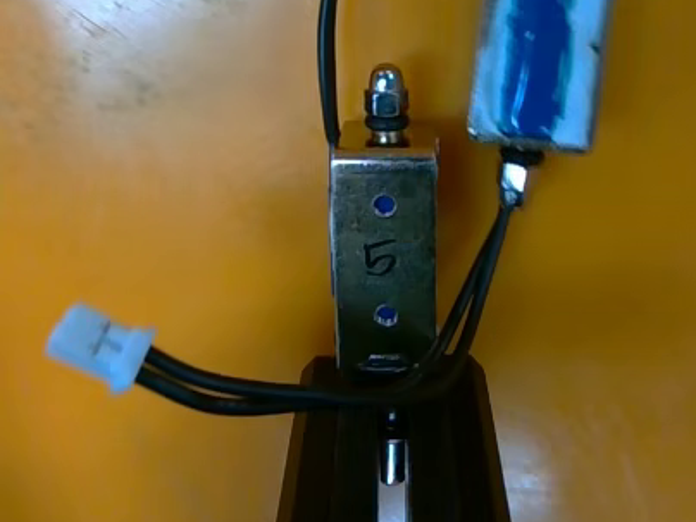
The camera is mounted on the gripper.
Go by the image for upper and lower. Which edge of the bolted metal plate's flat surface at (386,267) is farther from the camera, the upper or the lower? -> Lower.
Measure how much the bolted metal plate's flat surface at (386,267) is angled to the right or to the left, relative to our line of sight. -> 0 degrees.
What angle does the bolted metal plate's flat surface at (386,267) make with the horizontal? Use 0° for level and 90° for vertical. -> 6 degrees.
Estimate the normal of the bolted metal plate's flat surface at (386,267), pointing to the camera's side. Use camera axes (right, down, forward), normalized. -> x=-0.05, y=0.49, z=-0.87
